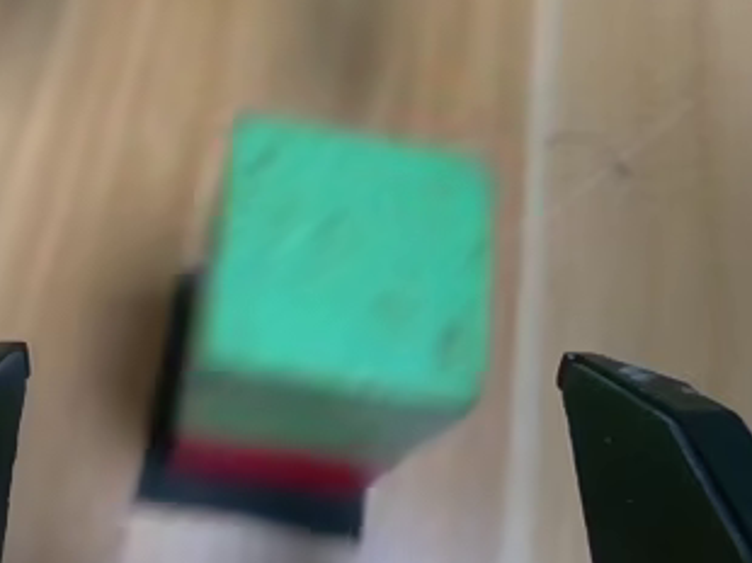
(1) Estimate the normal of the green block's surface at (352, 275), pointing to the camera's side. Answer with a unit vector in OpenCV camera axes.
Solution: (0.24, -0.41, -0.88)
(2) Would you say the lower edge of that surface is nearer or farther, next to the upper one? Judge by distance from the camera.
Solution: Nearer
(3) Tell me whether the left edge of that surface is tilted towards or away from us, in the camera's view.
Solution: Towards us
